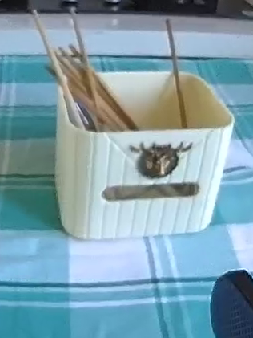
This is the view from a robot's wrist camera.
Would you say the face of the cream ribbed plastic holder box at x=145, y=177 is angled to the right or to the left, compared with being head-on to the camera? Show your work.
Normal (right, down, forward): x=0.21, y=0.57, z=-0.79
Result: To the right.

